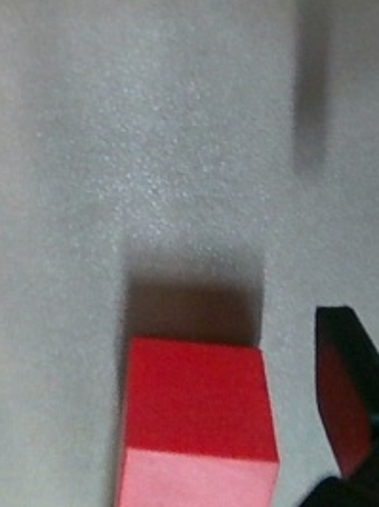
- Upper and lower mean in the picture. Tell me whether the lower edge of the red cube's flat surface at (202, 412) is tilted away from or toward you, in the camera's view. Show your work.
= Normal (right, down, forward): x=0.11, y=-0.78, z=-0.61
Result: toward
